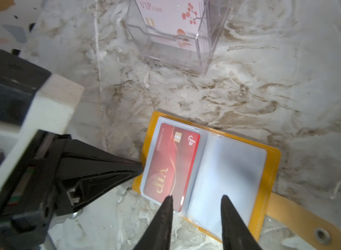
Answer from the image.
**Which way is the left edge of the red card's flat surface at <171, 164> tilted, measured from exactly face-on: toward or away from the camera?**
Away

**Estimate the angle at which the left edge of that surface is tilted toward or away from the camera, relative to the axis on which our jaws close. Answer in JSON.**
{"direction": "away", "degrees": 18}

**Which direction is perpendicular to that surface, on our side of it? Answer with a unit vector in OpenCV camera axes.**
[-0.47, -0.12, -0.88]

